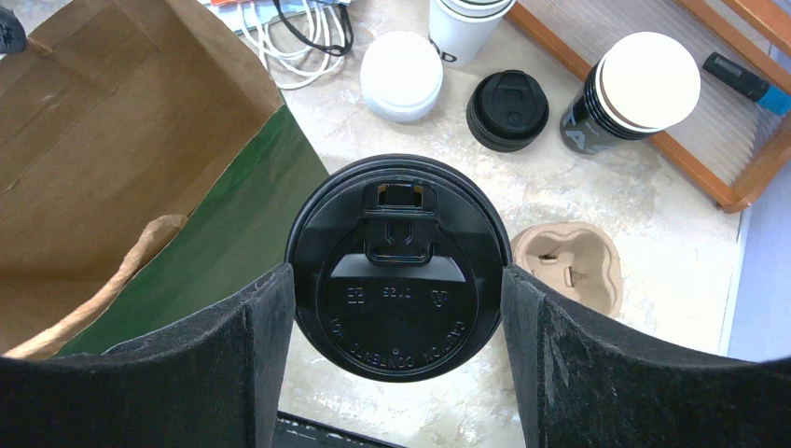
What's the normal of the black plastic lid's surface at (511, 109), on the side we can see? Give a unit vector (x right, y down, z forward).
[0.07, -0.20, -0.98]
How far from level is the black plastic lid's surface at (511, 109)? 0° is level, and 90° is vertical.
4°
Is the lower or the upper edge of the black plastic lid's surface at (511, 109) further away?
upper
